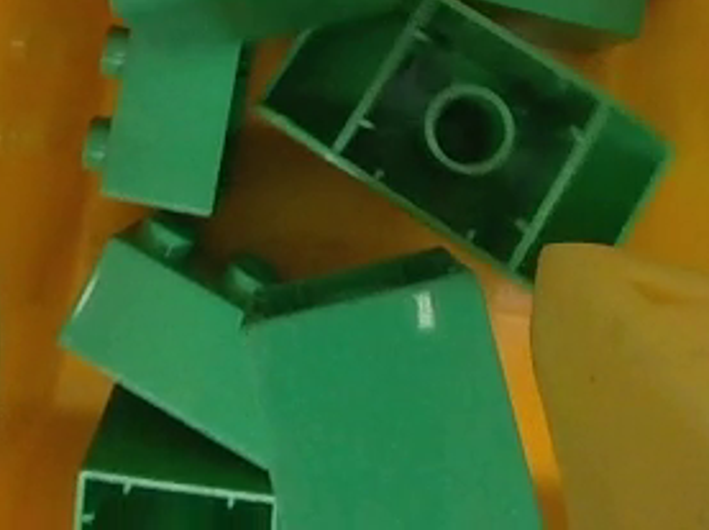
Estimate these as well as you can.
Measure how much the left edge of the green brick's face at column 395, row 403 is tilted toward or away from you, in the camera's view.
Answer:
6° toward
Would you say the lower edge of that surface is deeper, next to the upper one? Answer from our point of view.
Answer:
Yes
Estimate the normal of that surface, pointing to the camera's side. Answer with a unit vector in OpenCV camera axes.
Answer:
(0.07, 0.10, -0.99)
